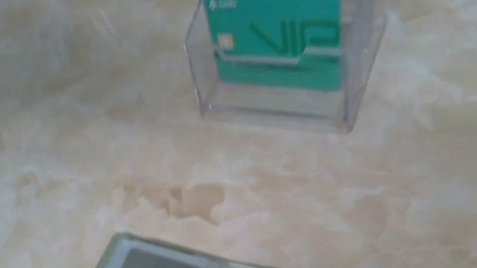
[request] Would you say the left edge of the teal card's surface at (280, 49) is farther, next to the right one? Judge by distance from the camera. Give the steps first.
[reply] Normal (right, down, forward): (-0.45, 0.53, -0.72)
Result: yes
